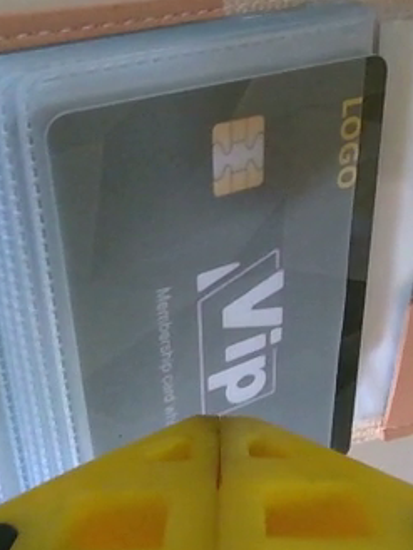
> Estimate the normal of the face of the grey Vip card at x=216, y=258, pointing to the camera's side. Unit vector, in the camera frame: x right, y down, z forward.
[0.50, 0.44, -0.75]
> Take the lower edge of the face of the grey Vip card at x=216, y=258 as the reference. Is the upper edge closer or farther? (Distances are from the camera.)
closer
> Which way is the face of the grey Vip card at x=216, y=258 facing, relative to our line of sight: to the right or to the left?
to the right
